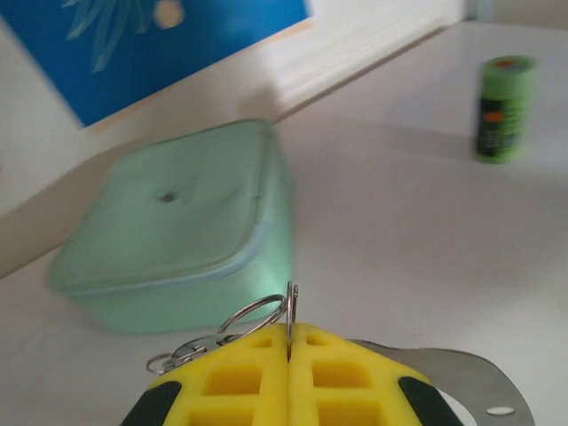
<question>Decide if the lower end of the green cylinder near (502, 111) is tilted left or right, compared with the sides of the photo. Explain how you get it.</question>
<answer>Ends: lower (493, 162); upper (511, 56)
Result: left</answer>
